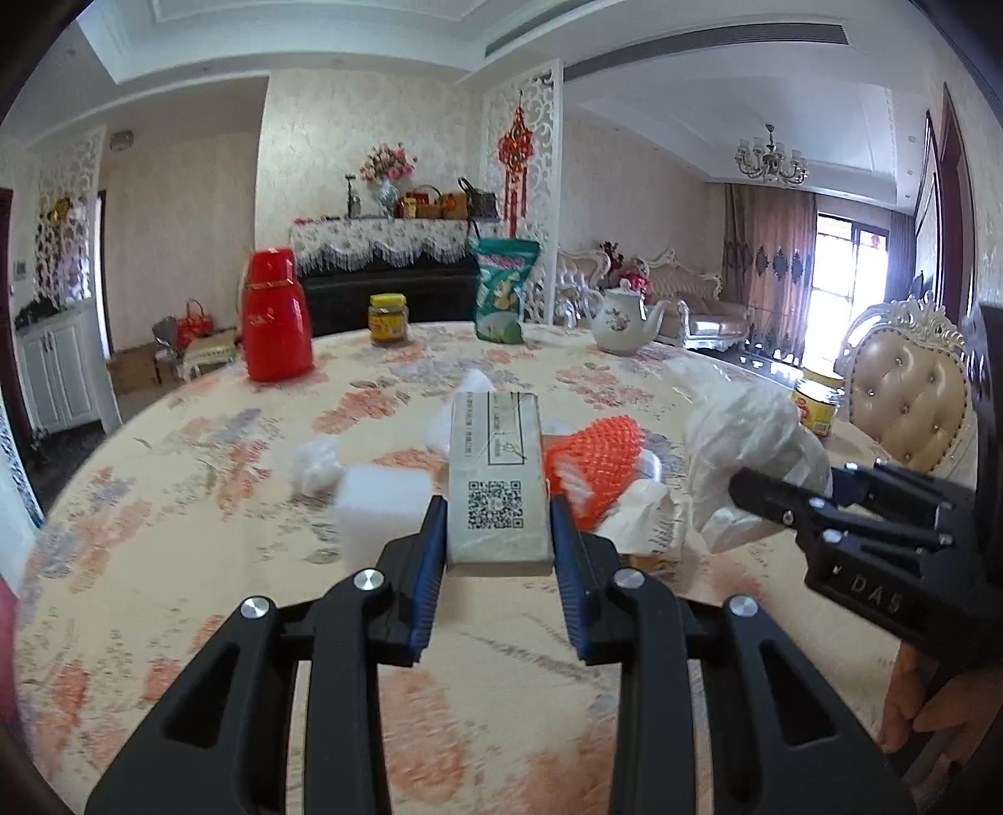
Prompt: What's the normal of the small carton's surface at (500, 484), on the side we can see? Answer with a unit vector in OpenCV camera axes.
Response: (0.03, -0.64, -0.77)

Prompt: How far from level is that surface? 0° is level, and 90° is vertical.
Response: 27 degrees

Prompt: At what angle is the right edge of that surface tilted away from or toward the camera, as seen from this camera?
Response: 2 degrees away

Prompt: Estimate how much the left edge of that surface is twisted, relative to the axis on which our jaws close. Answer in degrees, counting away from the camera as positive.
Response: -1

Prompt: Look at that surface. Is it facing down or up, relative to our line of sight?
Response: up

